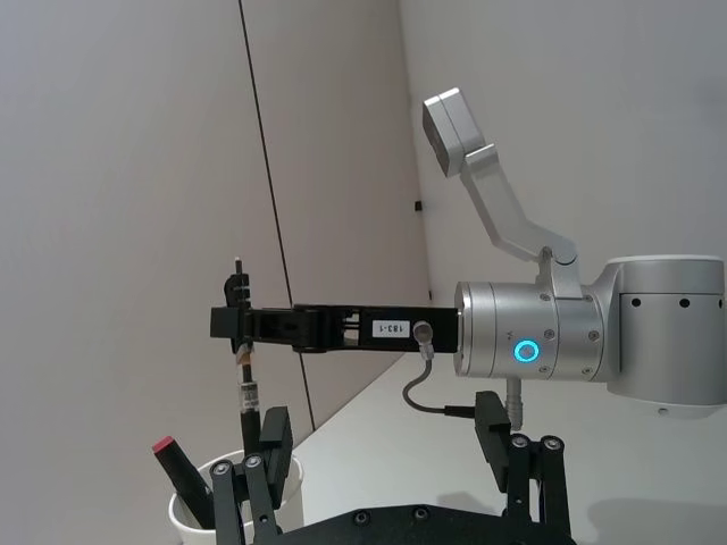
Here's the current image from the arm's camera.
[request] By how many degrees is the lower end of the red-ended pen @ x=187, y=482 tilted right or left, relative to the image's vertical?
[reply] right by 31°
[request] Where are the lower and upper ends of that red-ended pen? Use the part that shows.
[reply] x=215, y=527 and x=161, y=439
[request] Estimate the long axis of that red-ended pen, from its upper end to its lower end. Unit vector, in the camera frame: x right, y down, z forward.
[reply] x=0.54, y=0.84, z=-0.04
